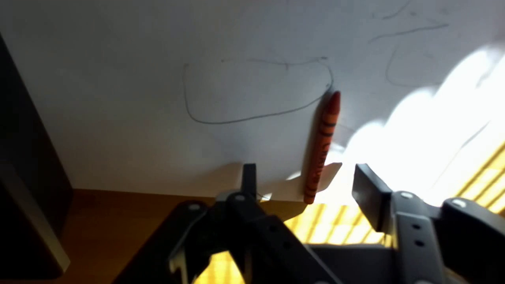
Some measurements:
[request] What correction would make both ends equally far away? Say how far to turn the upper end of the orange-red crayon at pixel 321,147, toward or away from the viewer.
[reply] turn it 43° away from the viewer
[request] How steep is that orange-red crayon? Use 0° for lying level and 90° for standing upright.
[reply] 0°
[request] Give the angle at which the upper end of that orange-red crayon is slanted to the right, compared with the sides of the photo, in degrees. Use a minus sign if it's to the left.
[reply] 15
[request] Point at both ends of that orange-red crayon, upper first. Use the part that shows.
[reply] 336,90 and 306,203
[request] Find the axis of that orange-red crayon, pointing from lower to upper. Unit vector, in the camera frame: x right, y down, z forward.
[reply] [0.03, -0.75, -0.67]
